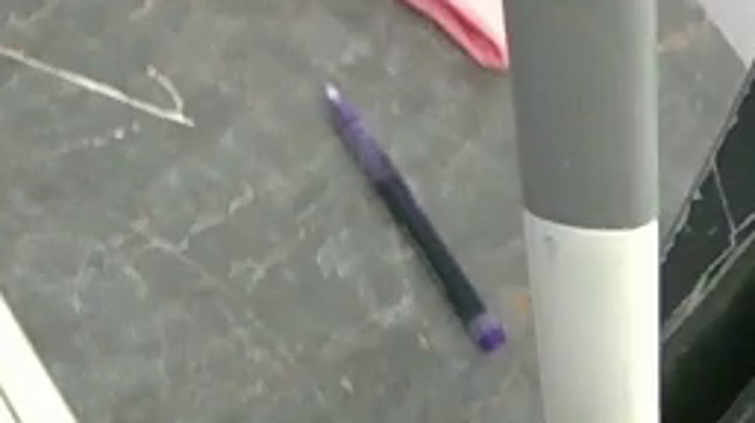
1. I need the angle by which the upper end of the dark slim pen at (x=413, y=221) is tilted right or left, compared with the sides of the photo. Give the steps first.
Ends: upper (x=323, y=87); lower (x=498, y=347)
Result: left by 34 degrees
